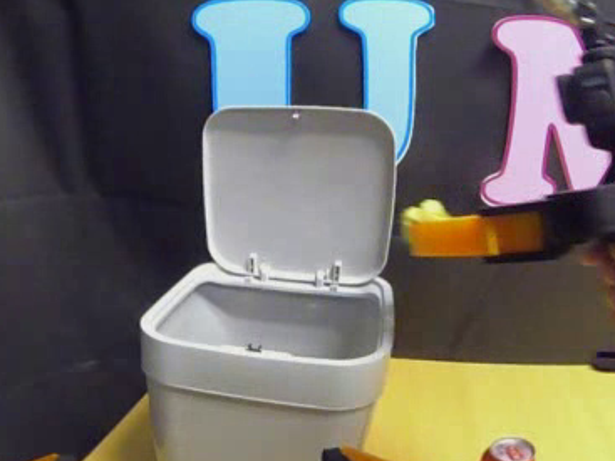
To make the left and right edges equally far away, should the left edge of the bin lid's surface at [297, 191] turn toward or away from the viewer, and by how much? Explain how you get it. Normal (right, down, forward): [-0.11, 0.39, -0.92]
Result: Turn it toward the viewer by 8 deg.
